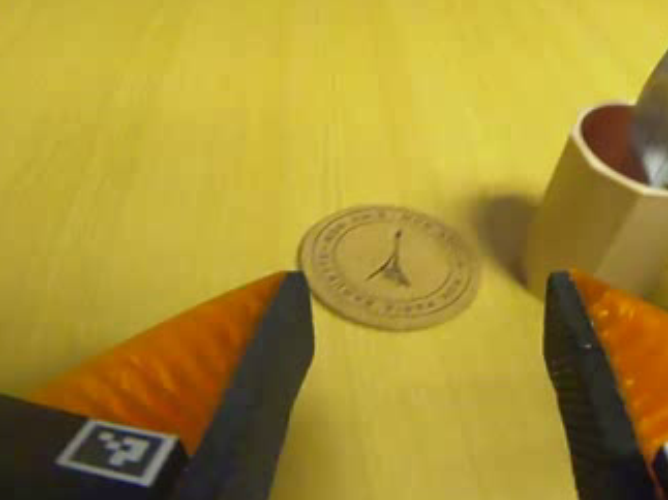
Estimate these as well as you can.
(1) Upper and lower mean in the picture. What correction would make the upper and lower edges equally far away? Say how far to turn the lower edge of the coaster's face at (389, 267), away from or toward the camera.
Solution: turn it away from the camera by 37°
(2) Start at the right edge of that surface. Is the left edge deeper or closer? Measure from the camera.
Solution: closer
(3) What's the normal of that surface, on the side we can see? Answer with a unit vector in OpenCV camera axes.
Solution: [0.12, -0.61, -0.78]
